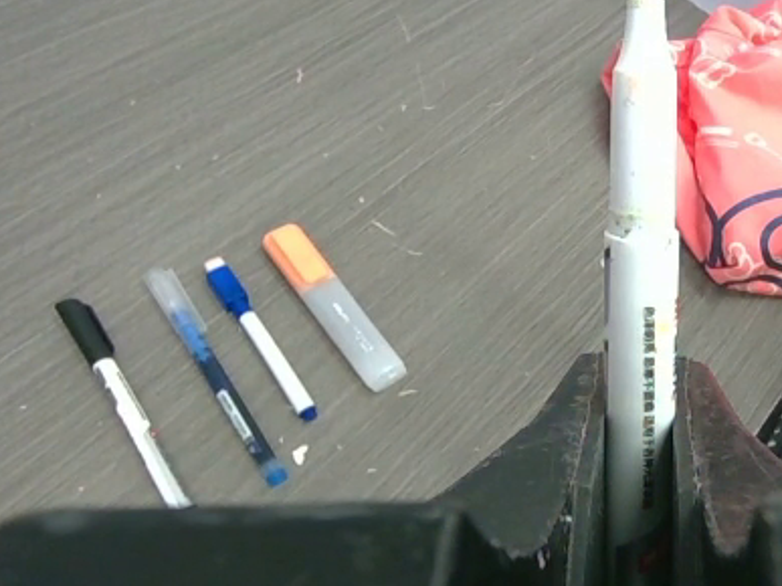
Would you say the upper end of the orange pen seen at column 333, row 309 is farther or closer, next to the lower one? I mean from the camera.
farther
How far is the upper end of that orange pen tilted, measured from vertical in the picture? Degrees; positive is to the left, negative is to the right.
37
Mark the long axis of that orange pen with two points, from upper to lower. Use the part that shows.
column 273, row 229 and column 392, row 385
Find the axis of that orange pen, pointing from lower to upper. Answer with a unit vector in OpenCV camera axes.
[-0.56, -0.75, 0.36]
